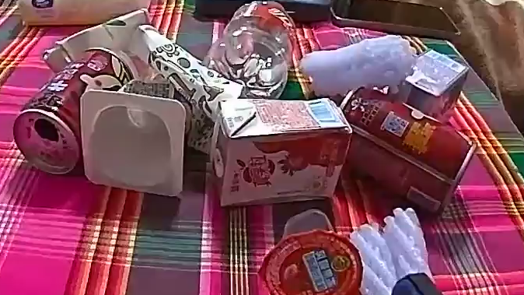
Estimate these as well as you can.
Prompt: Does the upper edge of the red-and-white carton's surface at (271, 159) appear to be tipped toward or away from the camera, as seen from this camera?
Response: toward

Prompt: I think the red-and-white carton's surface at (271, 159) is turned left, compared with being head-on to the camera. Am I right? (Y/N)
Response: N

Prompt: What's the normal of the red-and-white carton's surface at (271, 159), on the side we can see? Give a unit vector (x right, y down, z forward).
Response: [0.30, 0.60, -0.74]

